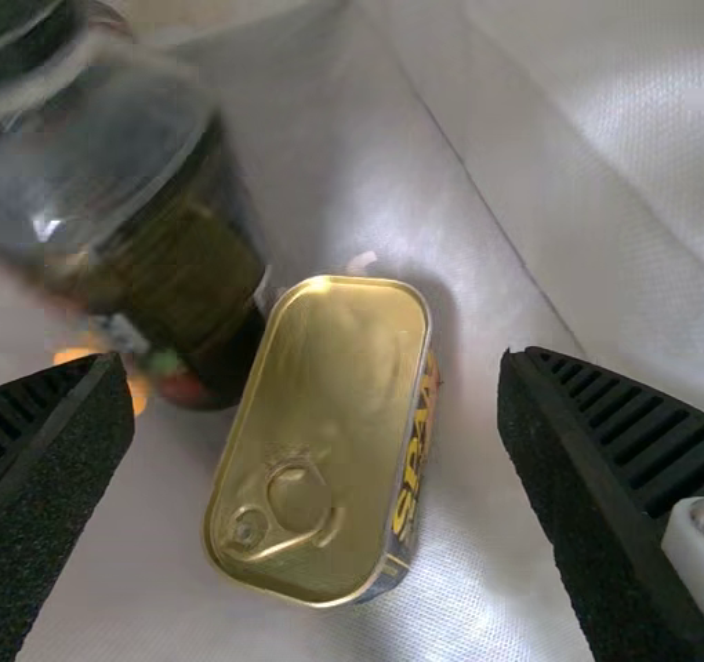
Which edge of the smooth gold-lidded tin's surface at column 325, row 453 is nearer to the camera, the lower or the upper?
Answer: Lower.
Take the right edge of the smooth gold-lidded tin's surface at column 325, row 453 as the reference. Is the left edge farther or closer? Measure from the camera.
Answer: Farther.
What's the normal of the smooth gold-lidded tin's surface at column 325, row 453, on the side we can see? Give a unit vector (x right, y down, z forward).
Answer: (-0.12, -0.46, -0.88)
